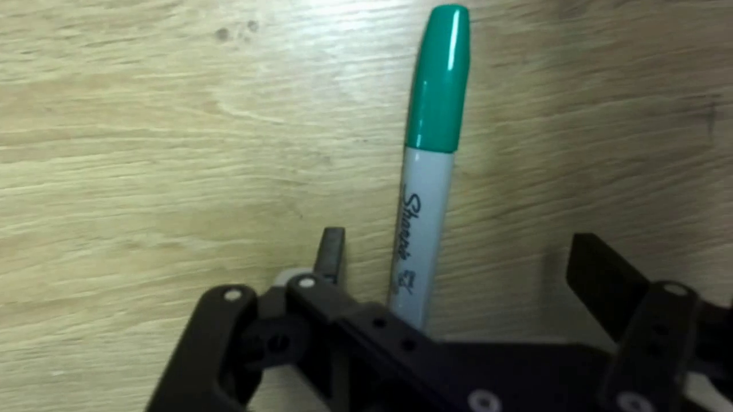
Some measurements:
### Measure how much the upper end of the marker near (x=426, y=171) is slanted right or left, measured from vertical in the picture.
8 degrees right

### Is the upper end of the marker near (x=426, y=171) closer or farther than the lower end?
Closer

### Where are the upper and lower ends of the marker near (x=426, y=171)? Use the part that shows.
(x=451, y=4) and (x=404, y=326)

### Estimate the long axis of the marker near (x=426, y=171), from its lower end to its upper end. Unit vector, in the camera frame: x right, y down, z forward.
x=0.11, y=-0.97, z=-0.22

